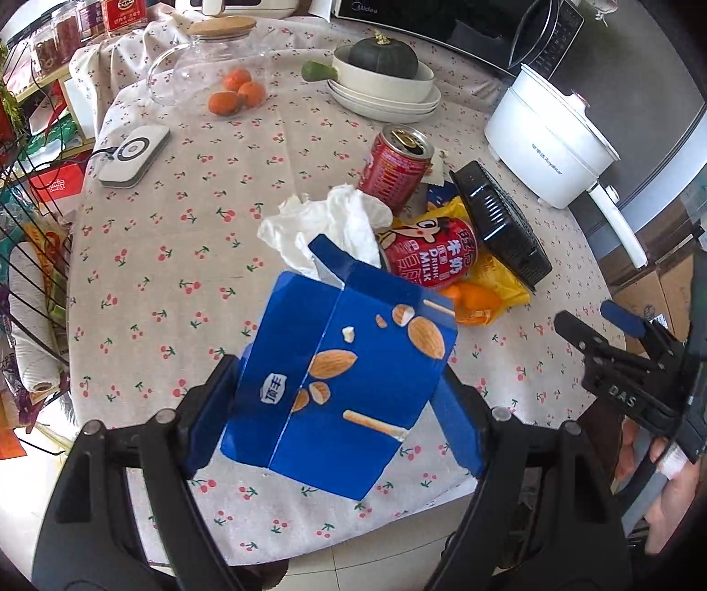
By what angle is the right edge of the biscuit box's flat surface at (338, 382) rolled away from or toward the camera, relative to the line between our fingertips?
Toward the camera by 1°.
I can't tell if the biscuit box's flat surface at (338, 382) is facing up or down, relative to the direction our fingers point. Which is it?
Up.
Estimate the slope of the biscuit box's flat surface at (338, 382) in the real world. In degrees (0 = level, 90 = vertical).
24°.
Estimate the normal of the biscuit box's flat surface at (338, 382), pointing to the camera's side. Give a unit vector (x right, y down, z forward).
(0.07, -0.02, -1.00)
